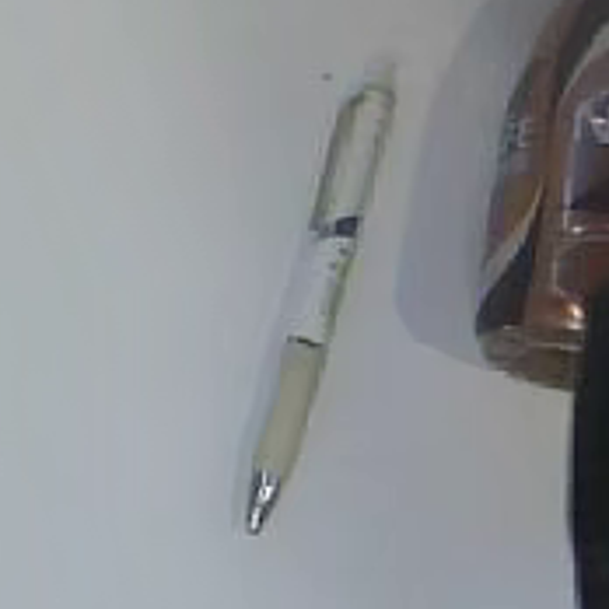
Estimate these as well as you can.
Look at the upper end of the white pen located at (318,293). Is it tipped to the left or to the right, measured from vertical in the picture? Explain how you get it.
Ends: upper (377,64); lower (256,534)
Result: Right.
